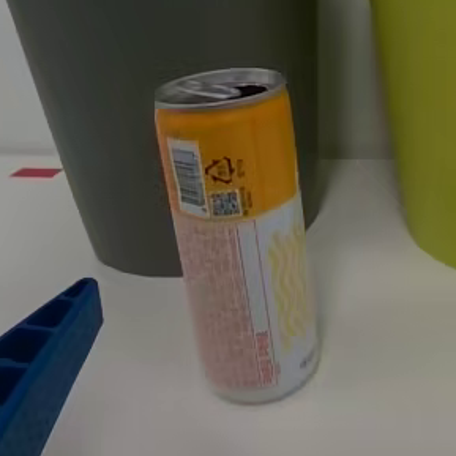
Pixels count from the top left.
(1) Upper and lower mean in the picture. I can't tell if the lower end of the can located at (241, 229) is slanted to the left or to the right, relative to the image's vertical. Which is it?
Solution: right
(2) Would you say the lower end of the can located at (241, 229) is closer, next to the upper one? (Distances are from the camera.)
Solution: no
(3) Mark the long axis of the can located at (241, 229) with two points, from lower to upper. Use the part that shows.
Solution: (266, 401) and (218, 70)
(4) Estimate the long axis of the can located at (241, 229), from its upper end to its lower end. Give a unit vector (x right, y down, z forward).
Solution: [0.14, 0.89, 0.43]
